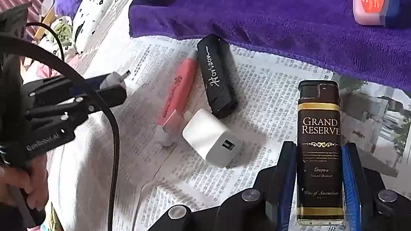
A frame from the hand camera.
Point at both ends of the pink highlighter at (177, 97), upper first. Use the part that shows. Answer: (194, 49) and (164, 146)
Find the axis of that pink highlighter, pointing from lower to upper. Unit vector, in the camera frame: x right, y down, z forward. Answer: x=0.25, y=-0.92, z=0.30
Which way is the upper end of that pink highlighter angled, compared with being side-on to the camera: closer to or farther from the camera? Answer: Farther from the camera.
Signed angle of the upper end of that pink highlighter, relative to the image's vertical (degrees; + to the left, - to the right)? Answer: -17
